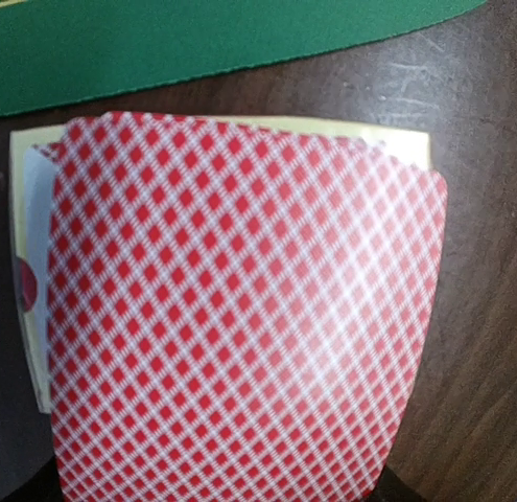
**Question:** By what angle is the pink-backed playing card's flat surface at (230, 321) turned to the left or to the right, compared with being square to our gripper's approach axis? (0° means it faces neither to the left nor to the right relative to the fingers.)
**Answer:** 3 degrees right.

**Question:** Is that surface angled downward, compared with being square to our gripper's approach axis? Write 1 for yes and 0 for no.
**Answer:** 0

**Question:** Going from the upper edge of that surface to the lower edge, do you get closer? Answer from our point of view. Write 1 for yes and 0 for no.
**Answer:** 0

